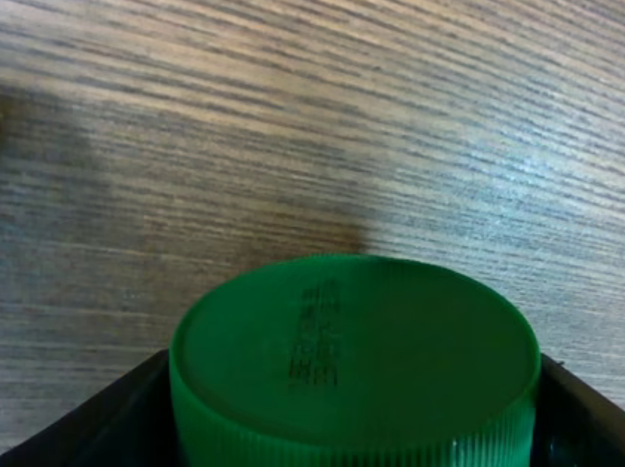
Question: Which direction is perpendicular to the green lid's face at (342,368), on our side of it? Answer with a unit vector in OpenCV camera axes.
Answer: (-0.01, -0.90, -0.43)

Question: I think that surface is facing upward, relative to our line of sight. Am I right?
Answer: Yes.

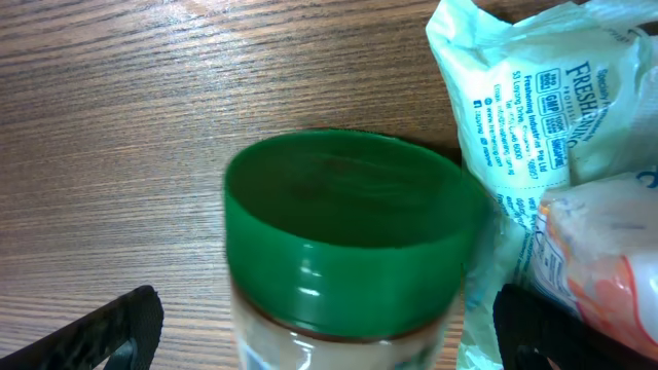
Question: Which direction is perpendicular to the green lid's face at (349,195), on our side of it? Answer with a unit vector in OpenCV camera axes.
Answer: (0.08, -0.80, -0.59)

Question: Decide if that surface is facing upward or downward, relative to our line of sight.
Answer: Upward.

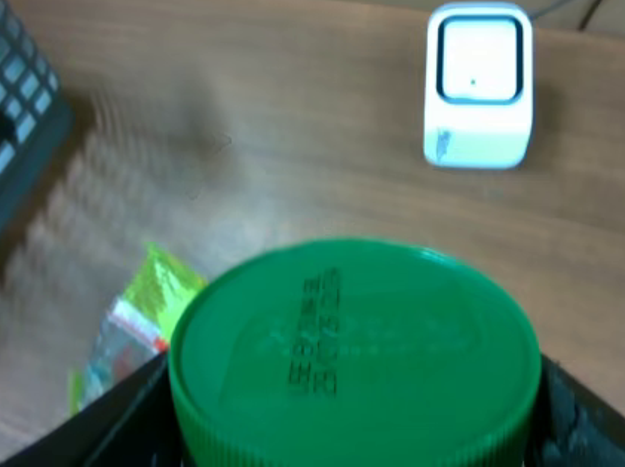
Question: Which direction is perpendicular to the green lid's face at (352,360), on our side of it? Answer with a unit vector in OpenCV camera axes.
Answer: (-0.02, -0.83, -0.56)

